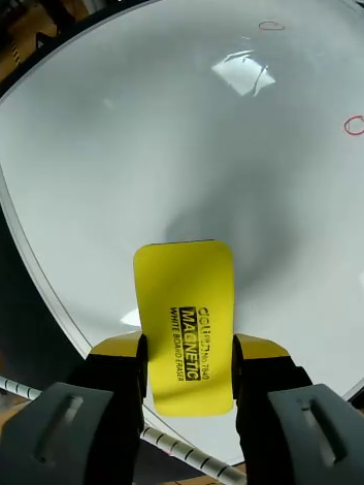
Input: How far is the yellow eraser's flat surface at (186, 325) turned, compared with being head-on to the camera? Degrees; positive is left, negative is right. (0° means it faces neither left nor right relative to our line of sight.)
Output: 3
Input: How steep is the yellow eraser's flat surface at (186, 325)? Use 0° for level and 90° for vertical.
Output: 1 degree
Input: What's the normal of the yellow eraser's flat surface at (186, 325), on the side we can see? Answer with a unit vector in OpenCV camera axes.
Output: x=-0.07, y=0.01, z=-1.00
